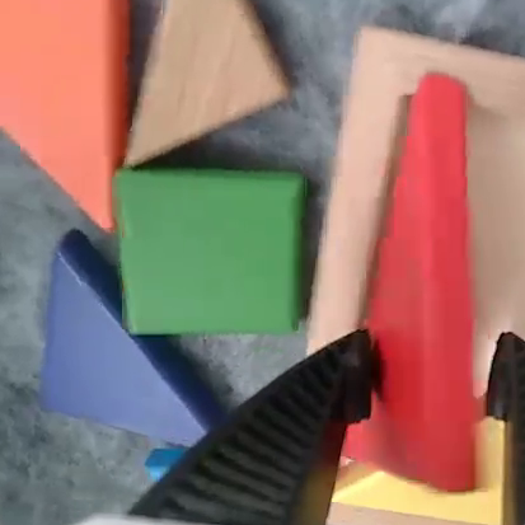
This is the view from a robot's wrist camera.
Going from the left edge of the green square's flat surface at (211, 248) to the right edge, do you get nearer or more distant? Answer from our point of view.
nearer
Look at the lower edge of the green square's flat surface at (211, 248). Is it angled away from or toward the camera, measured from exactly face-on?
away
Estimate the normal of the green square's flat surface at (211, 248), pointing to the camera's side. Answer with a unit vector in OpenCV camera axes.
[-0.11, 0.38, -0.92]
